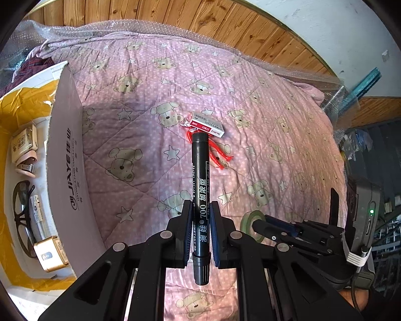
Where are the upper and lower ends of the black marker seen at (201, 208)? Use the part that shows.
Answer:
(200, 130) and (201, 285)
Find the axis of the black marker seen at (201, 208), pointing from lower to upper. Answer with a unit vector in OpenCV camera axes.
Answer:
[-0.01, -0.99, 0.17]
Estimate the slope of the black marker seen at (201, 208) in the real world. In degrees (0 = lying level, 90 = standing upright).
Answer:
10°
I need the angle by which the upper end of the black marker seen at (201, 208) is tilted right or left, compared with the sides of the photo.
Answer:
0°
